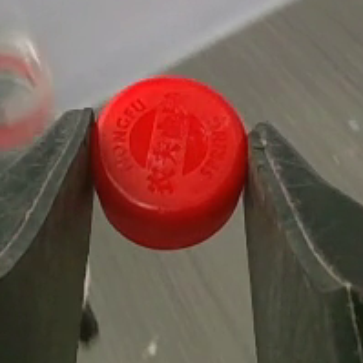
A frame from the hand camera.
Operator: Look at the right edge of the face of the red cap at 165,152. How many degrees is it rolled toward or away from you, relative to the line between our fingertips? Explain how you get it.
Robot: Normal (right, down, forward): (0.05, -0.36, -0.93)
Line between the fingertips: (1.00, 0.01, 0.00)
Result: 2° away
